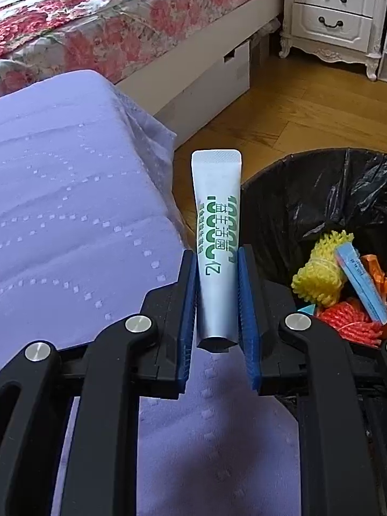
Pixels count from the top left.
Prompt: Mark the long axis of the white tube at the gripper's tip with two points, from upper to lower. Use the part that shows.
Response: (218, 149) and (218, 352)

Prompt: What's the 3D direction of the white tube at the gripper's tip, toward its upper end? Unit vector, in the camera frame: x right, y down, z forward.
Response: x=0.04, y=-0.90, z=0.44

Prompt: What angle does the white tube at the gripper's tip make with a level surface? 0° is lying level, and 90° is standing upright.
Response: 4 degrees.

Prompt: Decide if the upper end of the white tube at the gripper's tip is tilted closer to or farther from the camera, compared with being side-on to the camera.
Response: Farther from the camera.

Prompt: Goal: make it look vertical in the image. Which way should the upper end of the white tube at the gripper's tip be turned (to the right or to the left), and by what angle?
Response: 0 degrees.

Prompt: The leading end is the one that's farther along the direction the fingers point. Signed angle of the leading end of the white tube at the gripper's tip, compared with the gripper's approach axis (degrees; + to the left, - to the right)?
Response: 0

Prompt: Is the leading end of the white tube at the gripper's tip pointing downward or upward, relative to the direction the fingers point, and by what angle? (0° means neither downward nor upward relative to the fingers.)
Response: 35 degrees upward.

